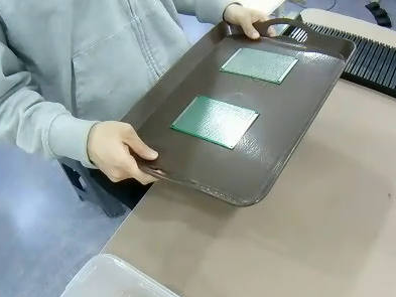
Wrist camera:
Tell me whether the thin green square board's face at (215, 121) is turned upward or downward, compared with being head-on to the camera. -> Upward
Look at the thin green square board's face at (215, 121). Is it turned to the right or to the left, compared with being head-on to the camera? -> To the left
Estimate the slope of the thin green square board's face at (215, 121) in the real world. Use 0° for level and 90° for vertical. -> 5 deg
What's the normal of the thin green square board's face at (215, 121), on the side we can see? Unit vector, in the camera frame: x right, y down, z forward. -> x=-0.27, y=-0.65, z=-0.71
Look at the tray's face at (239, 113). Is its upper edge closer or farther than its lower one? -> Farther
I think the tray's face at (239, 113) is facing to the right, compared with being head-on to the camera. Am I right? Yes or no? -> No
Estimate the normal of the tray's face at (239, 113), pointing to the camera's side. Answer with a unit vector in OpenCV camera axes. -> x=-0.27, y=-0.65, z=-0.71
